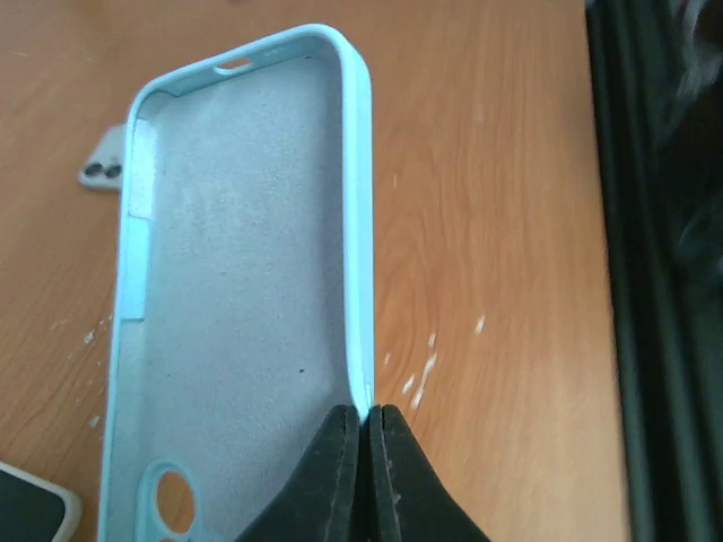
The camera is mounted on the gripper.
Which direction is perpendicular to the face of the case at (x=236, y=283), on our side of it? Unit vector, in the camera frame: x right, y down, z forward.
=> (-0.42, -0.11, -0.90)
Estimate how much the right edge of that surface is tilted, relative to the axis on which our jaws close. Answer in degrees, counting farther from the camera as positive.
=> -24
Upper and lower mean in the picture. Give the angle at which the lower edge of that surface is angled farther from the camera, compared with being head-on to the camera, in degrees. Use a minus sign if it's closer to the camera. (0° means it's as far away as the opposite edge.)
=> -6
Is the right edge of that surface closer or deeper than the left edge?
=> Closer
